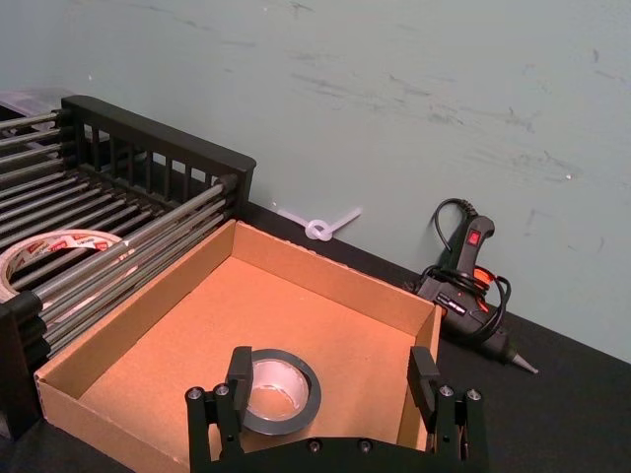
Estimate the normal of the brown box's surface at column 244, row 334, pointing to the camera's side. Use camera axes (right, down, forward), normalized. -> (0.23, -0.82, -0.52)
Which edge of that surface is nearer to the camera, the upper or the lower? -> Lower
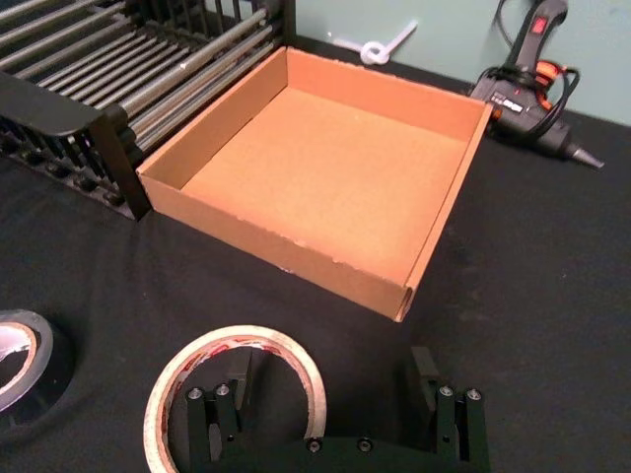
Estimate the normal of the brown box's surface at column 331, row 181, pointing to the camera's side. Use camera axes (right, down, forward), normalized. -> (0.00, -0.62, -0.78)
